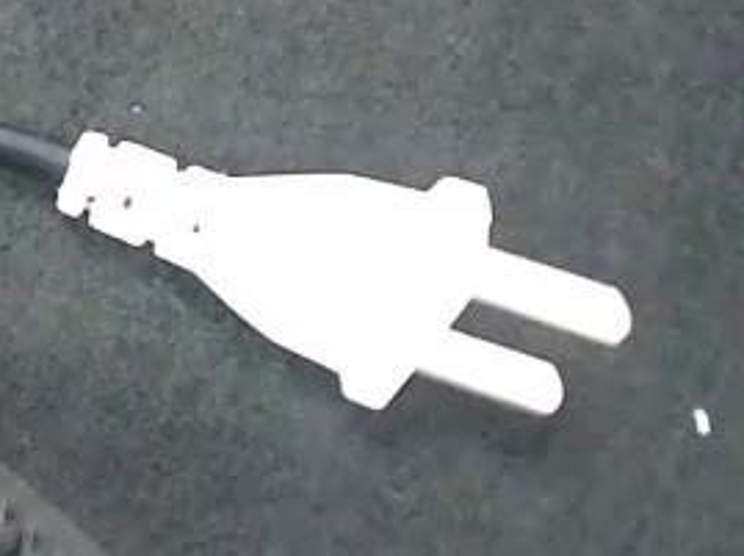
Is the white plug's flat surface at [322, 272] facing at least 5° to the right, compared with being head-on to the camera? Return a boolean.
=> true
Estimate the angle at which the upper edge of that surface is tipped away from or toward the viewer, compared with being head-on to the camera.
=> 3° toward
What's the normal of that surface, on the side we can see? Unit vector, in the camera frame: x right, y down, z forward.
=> x=0.30, y=0.05, z=-0.95
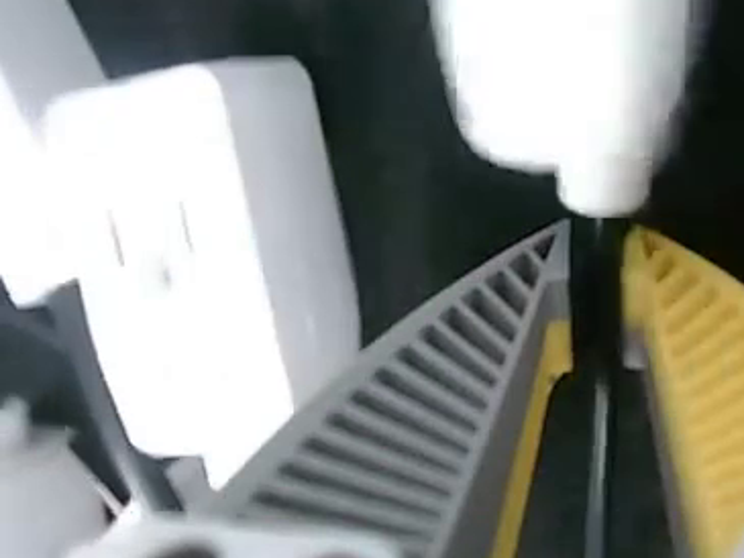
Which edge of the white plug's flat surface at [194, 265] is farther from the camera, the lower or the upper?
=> lower
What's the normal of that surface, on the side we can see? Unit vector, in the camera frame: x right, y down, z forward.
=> x=-0.52, y=0.35, z=-0.78
